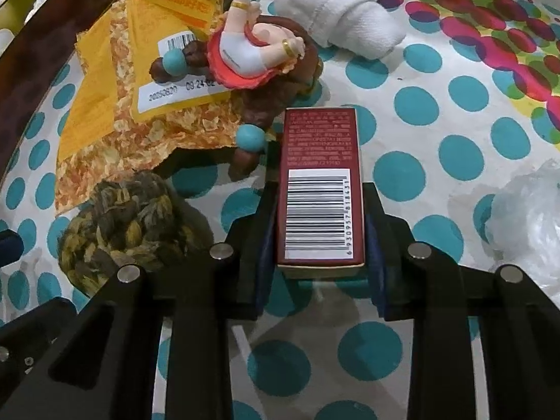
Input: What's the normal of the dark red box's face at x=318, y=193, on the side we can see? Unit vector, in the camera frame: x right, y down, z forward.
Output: (-0.15, -0.33, -0.93)
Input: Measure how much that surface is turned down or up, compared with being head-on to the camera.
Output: 22° up
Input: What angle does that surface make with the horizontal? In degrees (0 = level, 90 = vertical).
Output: 1°
